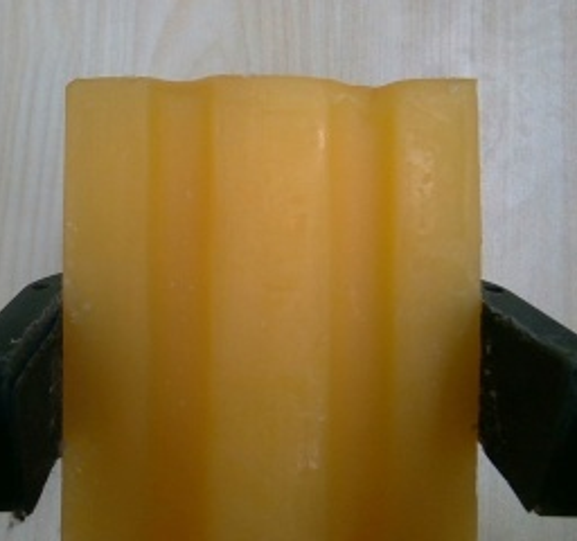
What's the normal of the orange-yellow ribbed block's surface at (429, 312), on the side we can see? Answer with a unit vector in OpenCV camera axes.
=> [0.13, -0.01, -0.99]
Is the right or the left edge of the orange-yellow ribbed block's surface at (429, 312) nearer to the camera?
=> The left edge.
